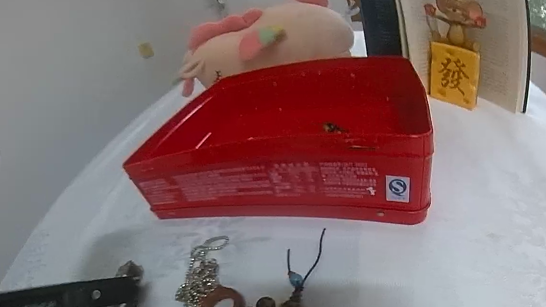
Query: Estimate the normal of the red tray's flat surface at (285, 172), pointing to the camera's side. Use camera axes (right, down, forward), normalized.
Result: [-0.30, 0.51, -0.80]
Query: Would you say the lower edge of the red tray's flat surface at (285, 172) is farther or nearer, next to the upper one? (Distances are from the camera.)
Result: farther
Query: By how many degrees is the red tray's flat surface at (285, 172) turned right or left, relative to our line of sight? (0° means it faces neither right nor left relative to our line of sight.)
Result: left by 20°
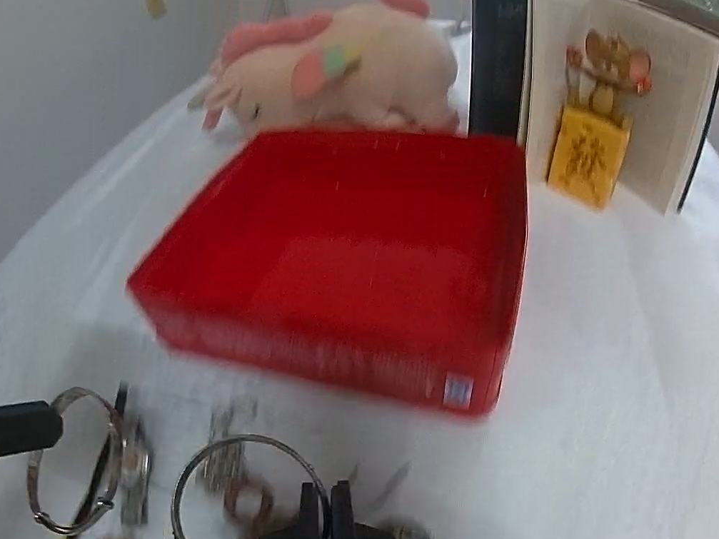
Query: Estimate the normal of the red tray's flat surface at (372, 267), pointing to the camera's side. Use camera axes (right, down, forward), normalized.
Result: [-0.10, -0.73, -0.67]
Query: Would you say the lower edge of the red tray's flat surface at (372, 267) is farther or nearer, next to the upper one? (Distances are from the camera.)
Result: nearer
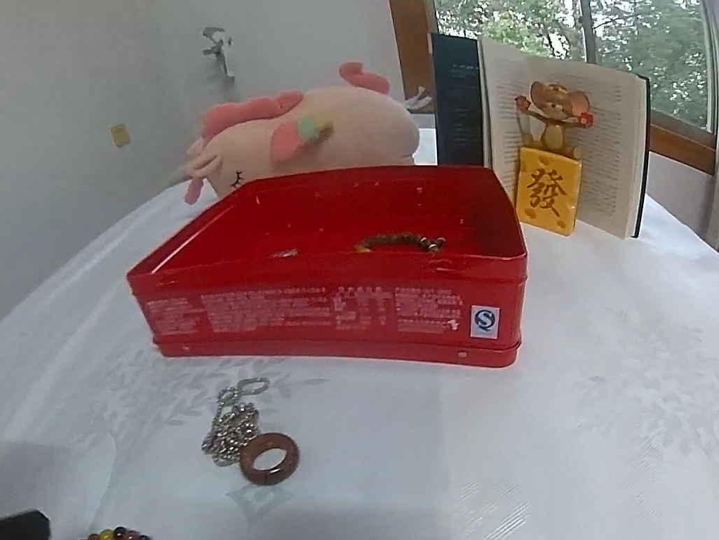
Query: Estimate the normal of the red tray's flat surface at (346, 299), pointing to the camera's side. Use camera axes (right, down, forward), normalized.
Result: [-0.19, 0.42, -0.89]
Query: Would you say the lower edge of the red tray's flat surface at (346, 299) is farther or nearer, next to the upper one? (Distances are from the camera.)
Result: farther
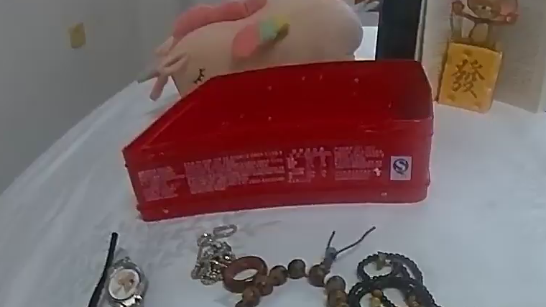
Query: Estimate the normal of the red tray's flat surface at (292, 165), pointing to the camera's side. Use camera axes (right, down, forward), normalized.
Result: [-0.21, 0.39, -0.90]
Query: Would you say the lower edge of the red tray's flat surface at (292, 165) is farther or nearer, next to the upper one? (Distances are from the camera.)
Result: farther
